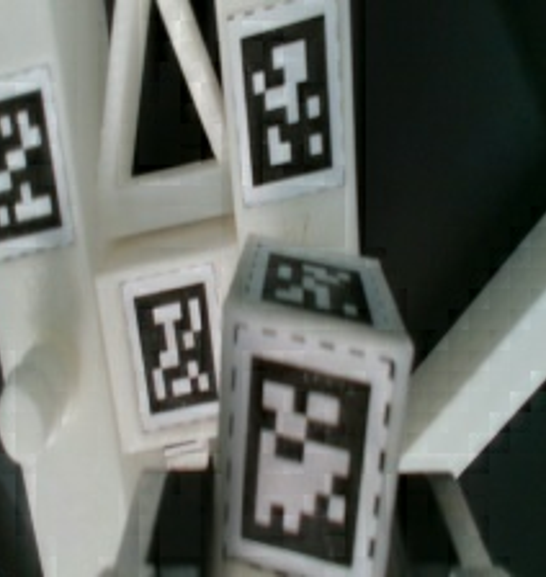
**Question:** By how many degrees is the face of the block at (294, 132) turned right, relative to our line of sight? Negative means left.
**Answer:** -2

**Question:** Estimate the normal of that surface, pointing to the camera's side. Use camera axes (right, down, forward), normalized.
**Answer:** x=-0.08, y=0.30, z=-0.95

